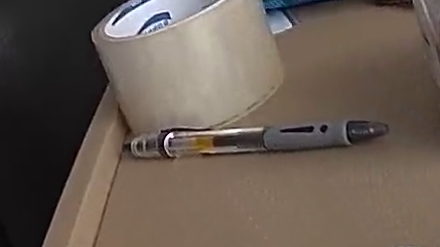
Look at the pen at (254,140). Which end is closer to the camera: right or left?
Right
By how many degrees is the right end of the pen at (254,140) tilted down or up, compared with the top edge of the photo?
3° up
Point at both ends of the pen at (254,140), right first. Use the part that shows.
(387,132) and (123,147)
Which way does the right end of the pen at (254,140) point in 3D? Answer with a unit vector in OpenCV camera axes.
x=0.82, y=-0.06, z=-0.57
